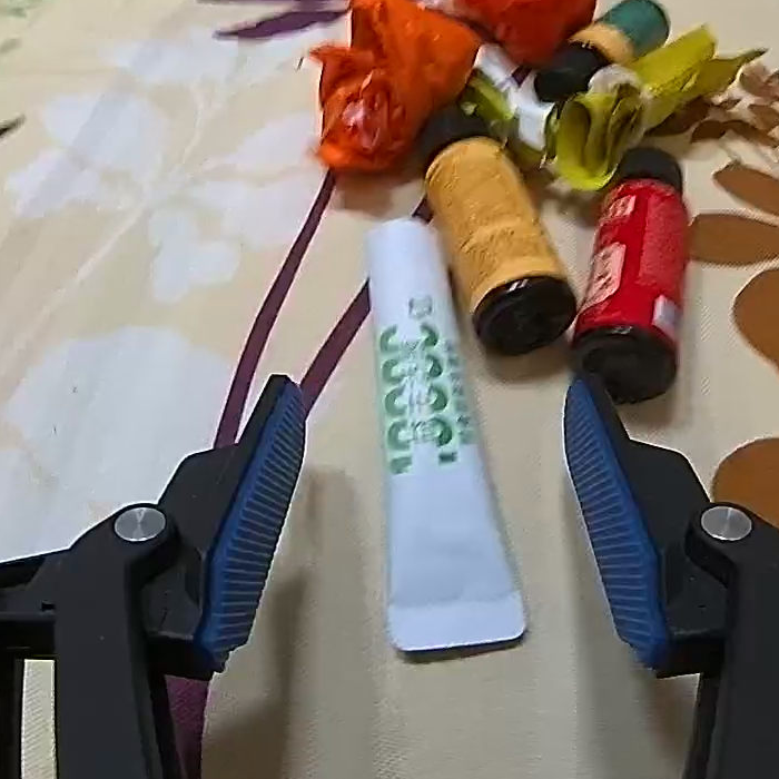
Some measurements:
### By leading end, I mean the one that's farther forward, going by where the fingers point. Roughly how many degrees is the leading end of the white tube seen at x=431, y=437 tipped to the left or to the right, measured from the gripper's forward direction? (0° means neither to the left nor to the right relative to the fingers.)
left by 11 degrees

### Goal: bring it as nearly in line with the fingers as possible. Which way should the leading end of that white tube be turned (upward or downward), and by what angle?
turn it down by 36 degrees

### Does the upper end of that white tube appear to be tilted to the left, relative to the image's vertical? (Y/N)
Y

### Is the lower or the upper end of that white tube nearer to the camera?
lower

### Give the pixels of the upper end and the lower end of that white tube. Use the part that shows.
x=397, y=218 and x=468, y=653

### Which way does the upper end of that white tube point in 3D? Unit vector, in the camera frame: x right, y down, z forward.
(-0.11, -0.89, 0.43)

